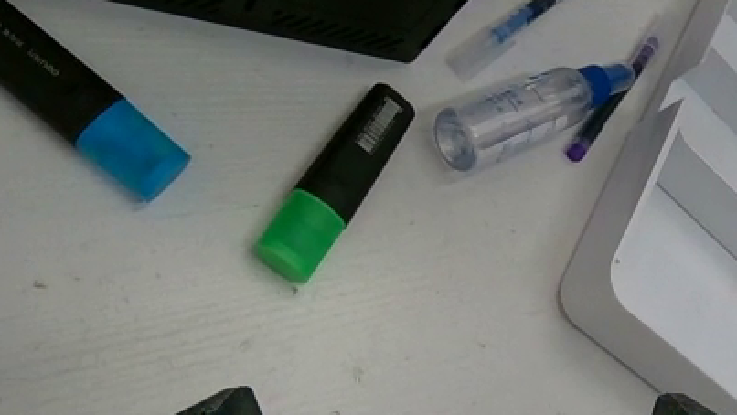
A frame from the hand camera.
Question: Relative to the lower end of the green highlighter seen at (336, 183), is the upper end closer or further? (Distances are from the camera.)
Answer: Further.

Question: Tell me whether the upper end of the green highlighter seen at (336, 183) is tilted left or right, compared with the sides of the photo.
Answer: Right.

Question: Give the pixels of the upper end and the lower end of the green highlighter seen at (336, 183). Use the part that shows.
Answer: (398, 94) and (274, 271)

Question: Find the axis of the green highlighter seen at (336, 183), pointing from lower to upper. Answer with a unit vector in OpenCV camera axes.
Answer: [0.48, -0.72, 0.50]

